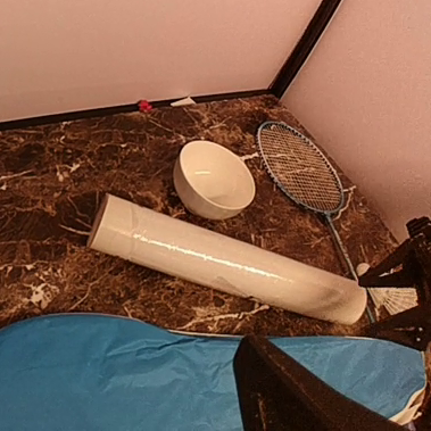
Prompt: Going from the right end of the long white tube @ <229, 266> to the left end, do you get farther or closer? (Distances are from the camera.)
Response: closer

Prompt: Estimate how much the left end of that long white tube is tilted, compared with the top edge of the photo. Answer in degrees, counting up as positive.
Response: 18

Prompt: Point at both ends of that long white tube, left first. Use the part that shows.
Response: <95, 220> and <364, 308>

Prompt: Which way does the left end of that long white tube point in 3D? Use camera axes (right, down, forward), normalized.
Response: x=-0.86, y=-0.32, z=-0.39

